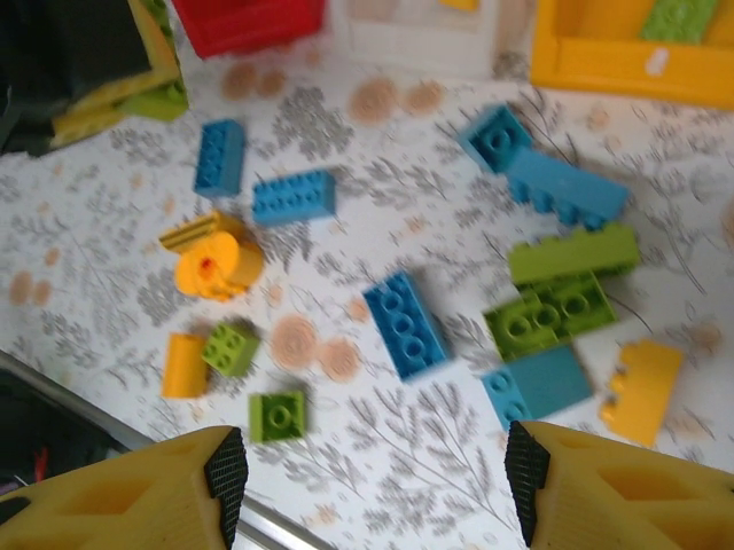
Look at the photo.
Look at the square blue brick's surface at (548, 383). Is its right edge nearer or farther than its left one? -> Farther
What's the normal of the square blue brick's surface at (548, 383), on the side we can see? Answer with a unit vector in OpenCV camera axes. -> x=0.29, y=-0.45, z=-0.85
